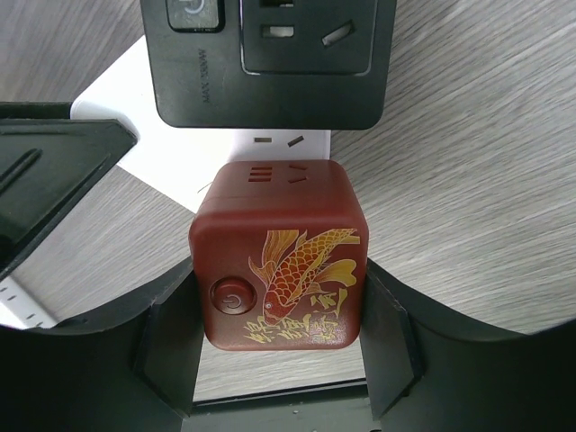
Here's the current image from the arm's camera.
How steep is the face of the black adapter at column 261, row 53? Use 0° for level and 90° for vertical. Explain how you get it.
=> Normal (right, down, forward): (-0.06, 0.52, -0.86)
Up: (-0.37, 0.47, -0.80)
Result: 18°
